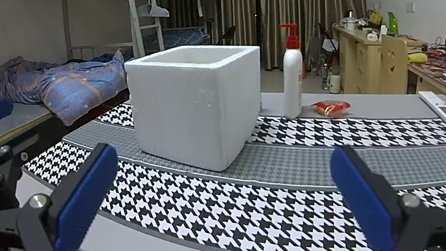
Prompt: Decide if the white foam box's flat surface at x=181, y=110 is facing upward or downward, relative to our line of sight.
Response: Downward

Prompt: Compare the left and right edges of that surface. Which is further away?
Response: The left edge

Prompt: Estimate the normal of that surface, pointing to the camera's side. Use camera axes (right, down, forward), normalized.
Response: (-0.42, 0.41, -0.81)

